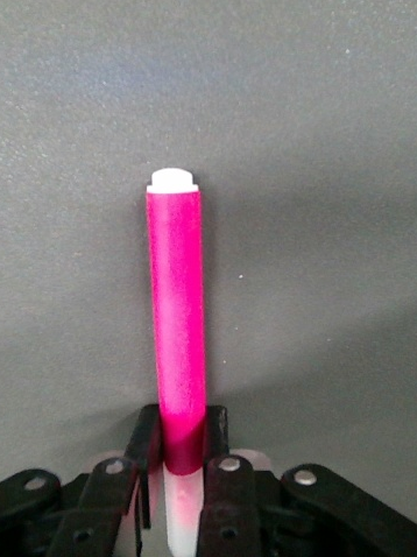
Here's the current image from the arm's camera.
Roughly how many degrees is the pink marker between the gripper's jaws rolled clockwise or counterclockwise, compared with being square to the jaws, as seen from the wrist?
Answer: 0 degrees
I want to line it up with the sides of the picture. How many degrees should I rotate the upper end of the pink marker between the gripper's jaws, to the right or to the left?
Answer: turn it right by 2 degrees
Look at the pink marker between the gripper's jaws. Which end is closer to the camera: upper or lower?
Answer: upper
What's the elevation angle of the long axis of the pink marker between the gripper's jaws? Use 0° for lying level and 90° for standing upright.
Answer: 4 degrees
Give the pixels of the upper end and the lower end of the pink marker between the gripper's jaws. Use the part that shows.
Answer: column 171, row 168 and column 188, row 556
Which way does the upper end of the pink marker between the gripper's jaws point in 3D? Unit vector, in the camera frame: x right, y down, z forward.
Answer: (-0.02, -0.96, -0.30)
